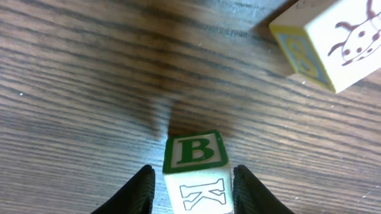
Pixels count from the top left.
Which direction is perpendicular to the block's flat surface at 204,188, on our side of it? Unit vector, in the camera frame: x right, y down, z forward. [0.00, 0.30, -0.95]
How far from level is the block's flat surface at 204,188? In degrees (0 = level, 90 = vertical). 6°.
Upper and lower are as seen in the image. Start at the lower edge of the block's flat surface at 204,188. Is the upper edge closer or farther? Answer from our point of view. Closer.
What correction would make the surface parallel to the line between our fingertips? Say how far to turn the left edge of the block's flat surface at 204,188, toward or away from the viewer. 0°.
